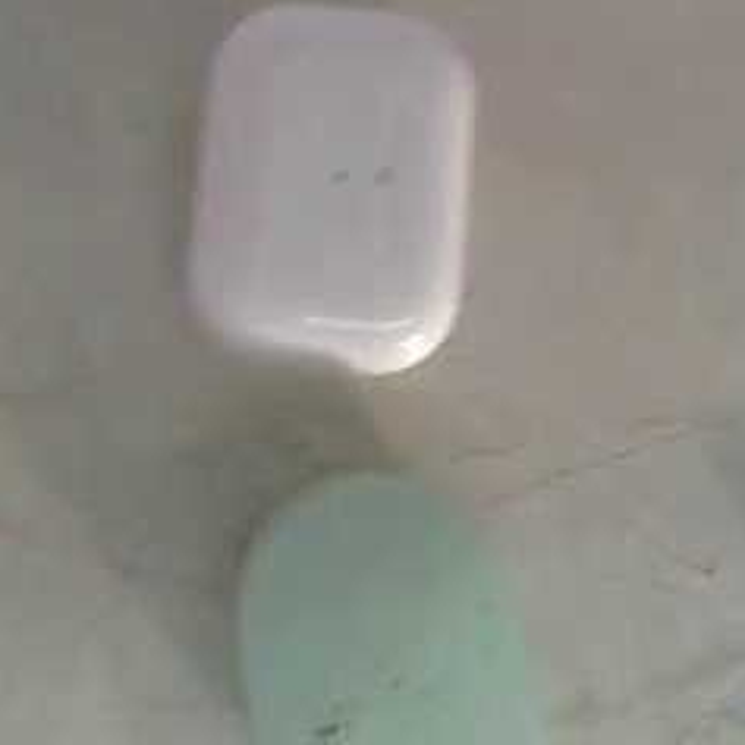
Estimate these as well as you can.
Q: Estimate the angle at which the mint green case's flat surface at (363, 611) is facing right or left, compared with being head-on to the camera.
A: Right by 7°
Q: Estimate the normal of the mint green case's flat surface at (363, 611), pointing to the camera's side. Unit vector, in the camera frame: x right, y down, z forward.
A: [0.13, -0.25, -0.96]
